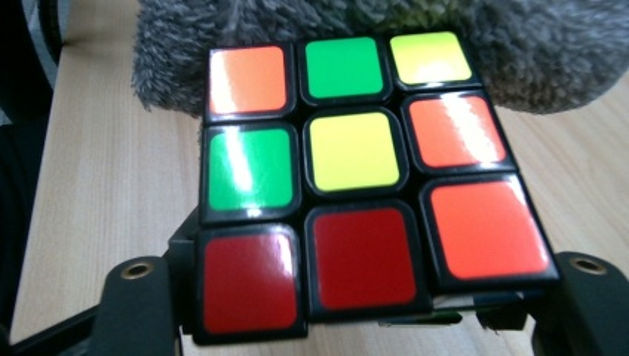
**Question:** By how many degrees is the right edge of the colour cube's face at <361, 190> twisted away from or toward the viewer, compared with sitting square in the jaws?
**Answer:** 4° toward the viewer

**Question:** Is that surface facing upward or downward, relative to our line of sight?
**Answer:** upward

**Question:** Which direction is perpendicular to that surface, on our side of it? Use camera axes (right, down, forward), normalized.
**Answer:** (-0.06, -0.37, -0.93)

